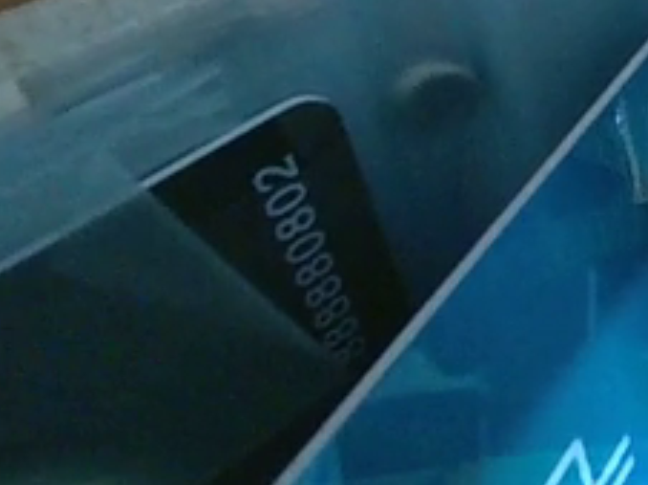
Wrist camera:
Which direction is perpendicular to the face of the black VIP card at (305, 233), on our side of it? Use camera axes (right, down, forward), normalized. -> [0.36, 0.48, -0.80]
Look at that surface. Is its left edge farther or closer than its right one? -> closer
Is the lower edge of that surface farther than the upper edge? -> yep
